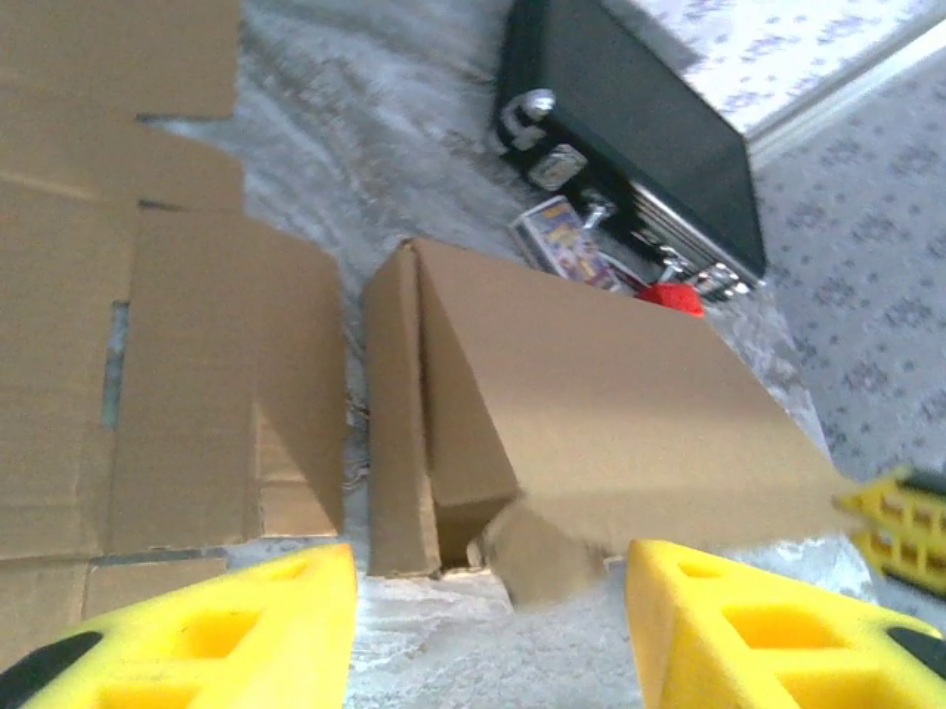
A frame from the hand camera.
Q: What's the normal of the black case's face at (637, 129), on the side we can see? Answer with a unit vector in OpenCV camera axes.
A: x=0.58, y=-0.33, z=-0.75
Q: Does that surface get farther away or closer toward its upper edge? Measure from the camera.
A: farther away
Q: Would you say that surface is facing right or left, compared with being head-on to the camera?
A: right
